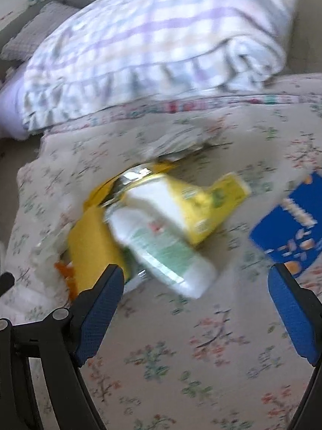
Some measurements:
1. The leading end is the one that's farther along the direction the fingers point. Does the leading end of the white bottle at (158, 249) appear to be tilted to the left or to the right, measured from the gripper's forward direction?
To the left.
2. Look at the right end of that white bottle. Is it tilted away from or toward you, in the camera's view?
Toward me.
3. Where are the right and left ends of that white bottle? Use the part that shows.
(207, 289) and (110, 206)
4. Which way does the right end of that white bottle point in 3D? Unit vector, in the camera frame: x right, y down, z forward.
(0.74, 0.61, -0.28)
